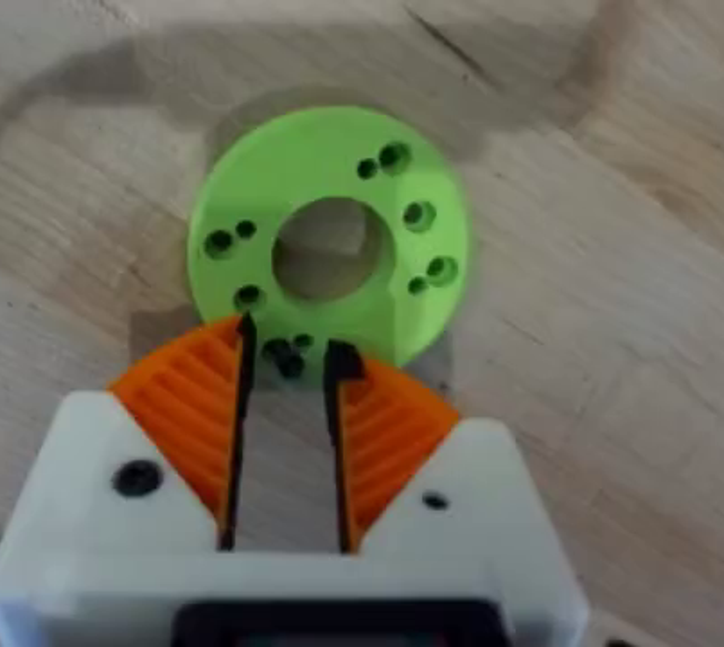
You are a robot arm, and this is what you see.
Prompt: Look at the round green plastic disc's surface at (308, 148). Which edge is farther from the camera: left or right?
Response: Right

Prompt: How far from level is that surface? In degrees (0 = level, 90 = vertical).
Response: 2 degrees

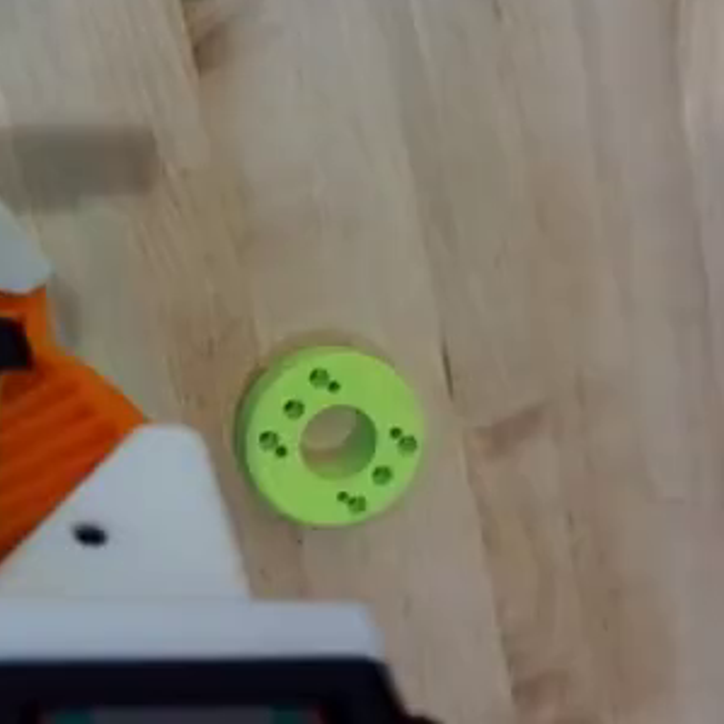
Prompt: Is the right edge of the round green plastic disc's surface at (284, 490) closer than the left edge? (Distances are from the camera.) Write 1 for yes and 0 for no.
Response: 0

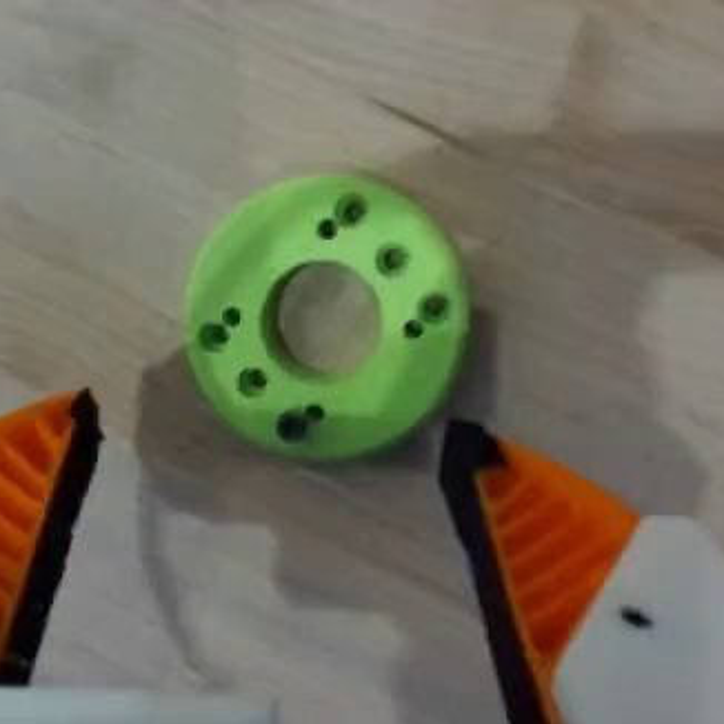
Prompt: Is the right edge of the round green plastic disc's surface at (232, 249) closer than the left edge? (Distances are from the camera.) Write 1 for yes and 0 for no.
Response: 1

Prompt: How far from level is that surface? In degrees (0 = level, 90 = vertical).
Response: 1 degree

